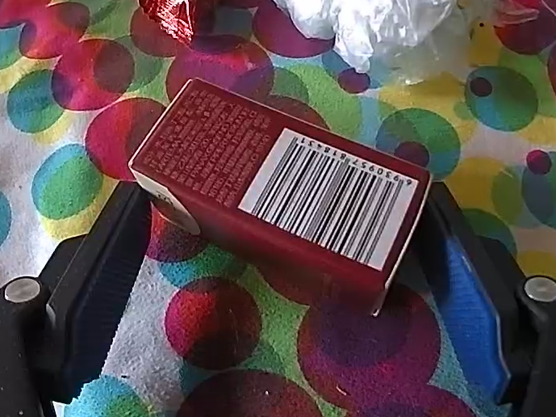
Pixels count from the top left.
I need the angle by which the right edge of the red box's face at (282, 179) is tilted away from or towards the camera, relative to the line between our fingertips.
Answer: 2° towards the camera
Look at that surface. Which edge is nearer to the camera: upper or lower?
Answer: the lower edge
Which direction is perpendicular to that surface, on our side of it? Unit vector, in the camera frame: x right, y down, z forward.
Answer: (-0.05, -0.30, -0.95)
